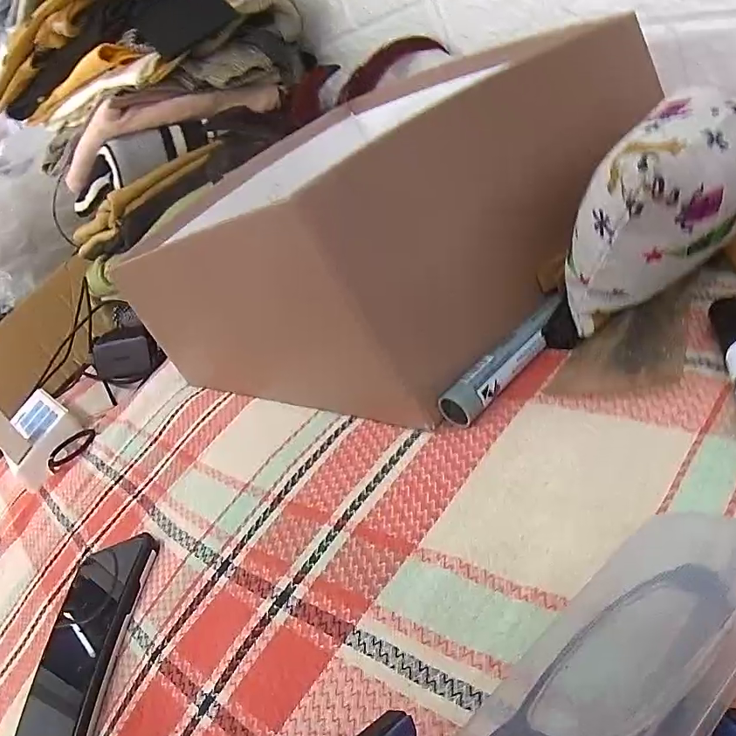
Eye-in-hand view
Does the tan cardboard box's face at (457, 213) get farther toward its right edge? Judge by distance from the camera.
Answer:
Yes.
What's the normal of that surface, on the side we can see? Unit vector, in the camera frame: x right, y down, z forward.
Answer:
x=0.57, y=0.06, z=-0.82
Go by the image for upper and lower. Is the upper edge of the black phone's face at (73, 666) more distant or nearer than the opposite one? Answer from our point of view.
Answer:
More distant.
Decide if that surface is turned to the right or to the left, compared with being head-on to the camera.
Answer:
To the left.
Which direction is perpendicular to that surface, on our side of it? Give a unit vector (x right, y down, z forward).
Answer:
x=-0.46, y=-0.78, z=-0.43
